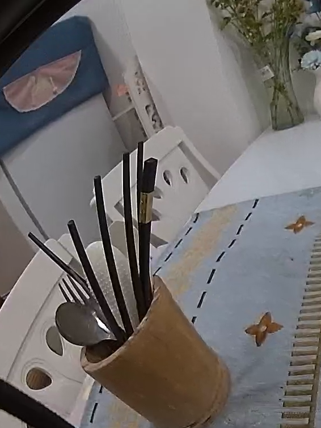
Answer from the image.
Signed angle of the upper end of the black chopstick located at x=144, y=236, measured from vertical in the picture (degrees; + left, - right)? 0
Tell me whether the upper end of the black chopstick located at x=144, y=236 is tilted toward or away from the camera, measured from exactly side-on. toward the camera
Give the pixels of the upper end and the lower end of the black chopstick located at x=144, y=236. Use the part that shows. x=149, y=158 and x=148, y=314
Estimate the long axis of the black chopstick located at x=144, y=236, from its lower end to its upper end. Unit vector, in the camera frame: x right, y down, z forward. [-0.01, -0.90, -0.43]
